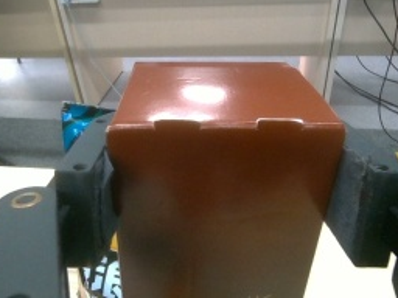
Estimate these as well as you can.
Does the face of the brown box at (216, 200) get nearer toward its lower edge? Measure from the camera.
No
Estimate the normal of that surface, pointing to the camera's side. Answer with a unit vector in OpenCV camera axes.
(0.05, 0.51, -0.86)
